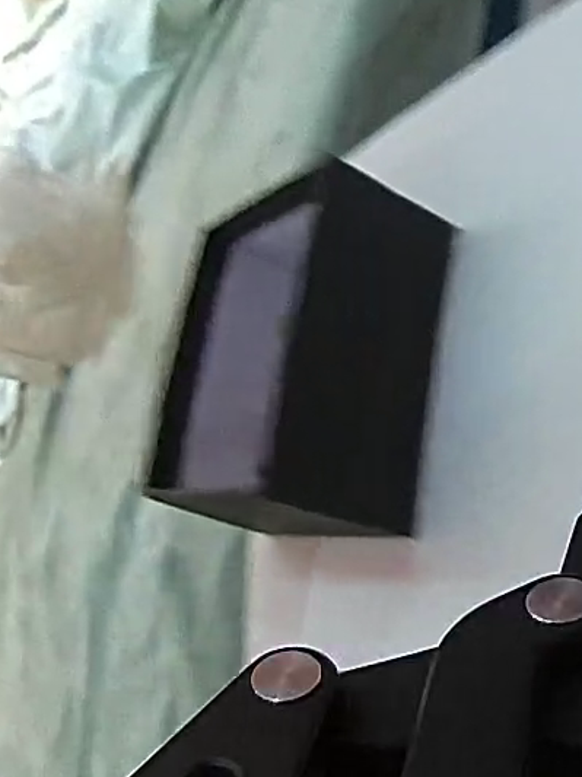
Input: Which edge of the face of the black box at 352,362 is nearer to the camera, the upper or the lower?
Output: lower
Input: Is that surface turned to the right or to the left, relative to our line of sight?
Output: right
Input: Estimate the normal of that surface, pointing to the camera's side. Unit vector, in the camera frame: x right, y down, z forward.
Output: [0.49, -0.12, -0.86]
